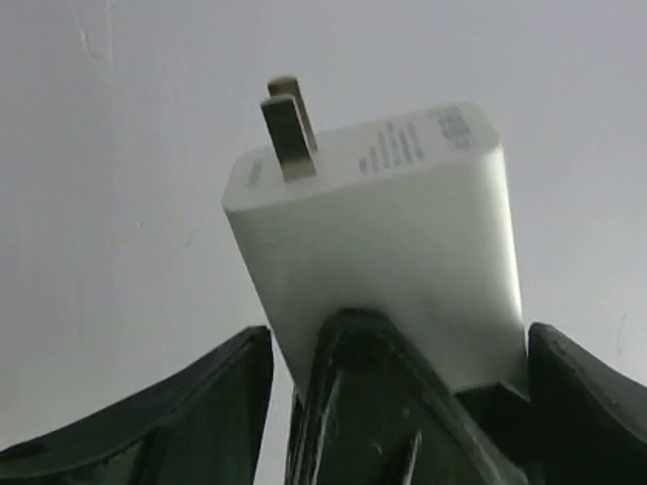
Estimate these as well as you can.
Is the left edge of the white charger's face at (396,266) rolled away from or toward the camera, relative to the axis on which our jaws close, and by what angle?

Toward by 7 degrees.

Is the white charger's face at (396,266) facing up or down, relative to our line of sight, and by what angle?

Down by 34 degrees.

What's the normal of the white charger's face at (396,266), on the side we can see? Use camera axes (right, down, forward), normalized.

x=0.01, y=0.53, z=-0.85

